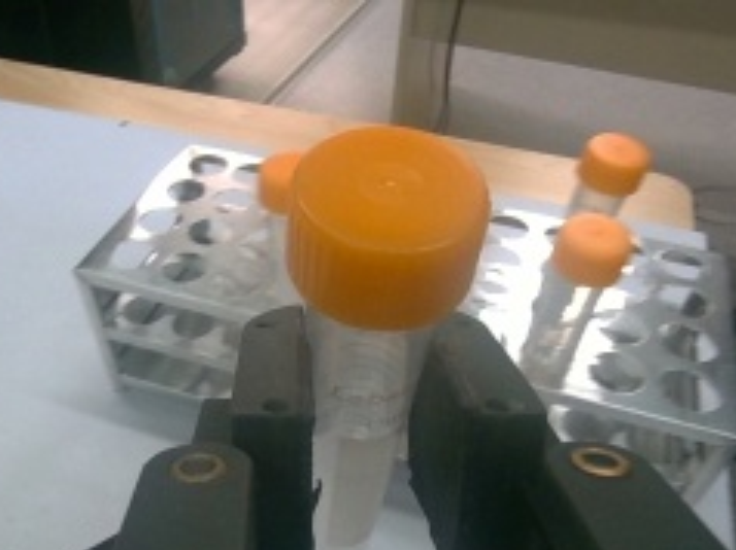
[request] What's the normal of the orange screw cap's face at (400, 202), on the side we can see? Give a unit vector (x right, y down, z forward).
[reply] (0.04, -0.55, -0.83)
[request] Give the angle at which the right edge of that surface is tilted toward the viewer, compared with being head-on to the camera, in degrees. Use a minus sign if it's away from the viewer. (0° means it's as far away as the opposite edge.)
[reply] -5
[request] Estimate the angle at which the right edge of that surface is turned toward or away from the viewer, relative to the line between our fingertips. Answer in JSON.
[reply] {"direction": "toward", "degrees": 2}
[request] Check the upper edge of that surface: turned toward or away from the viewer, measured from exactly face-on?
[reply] Away.
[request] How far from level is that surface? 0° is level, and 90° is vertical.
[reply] 17°.
